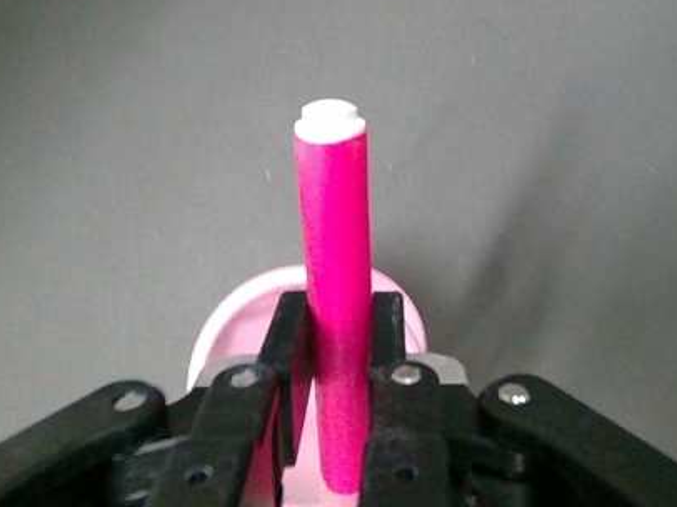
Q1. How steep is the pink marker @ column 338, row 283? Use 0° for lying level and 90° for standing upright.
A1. 33°

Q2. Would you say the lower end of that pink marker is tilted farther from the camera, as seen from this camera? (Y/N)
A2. Y

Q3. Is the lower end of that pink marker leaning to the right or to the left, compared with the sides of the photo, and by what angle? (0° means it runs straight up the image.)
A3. to the right by 2°

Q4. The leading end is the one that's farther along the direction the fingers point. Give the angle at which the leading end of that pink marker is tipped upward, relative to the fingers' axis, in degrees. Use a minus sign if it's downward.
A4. -73

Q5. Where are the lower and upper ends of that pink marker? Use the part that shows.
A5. column 347, row 493 and column 330, row 99

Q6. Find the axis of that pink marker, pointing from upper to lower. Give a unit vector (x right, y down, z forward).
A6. (0.04, 0.83, 0.56)

